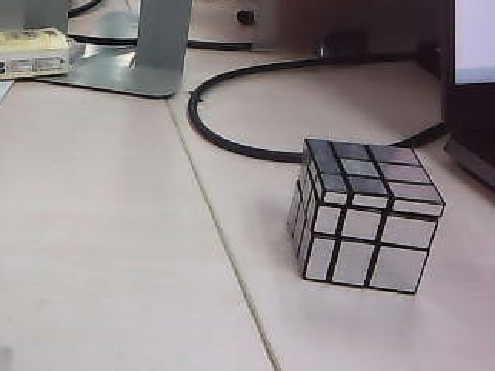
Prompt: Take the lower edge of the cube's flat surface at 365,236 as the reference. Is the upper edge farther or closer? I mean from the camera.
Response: Closer.

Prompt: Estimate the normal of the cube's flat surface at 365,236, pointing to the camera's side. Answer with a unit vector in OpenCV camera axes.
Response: x=0.06, y=0.50, z=-0.87

